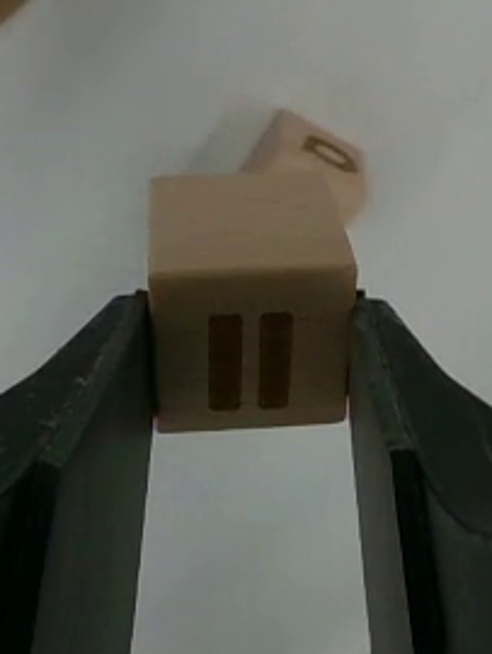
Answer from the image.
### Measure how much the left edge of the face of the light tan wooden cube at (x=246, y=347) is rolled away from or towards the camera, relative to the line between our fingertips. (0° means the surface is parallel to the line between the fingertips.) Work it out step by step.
Normal (right, down, forward): (0.05, 0.59, -0.81)
Line between the fingertips: (1.00, -0.01, -0.05)
Result: Towards by 5 degrees.

